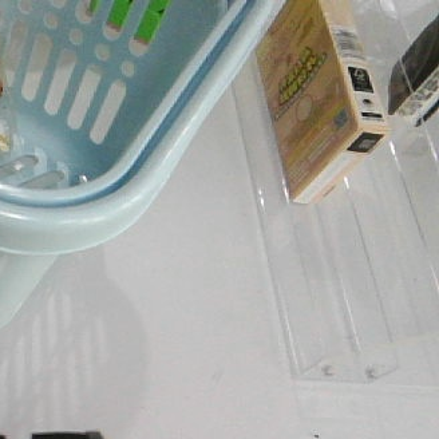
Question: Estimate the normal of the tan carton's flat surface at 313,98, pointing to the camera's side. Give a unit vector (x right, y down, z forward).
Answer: [-0.88, -0.10, -0.46]

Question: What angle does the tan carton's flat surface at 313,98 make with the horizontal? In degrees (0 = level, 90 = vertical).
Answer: 89 degrees

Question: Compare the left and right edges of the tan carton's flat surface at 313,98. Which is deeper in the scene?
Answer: the left edge

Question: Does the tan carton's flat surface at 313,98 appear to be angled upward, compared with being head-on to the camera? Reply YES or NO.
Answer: YES

